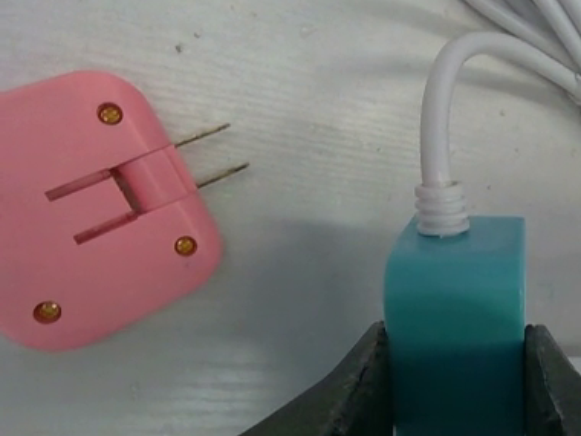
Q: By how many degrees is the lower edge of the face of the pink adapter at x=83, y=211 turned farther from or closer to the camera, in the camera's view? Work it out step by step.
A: Normal (right, down, forward): x=0.28, y=0.05, z=-0.96
Result: farther by 3°
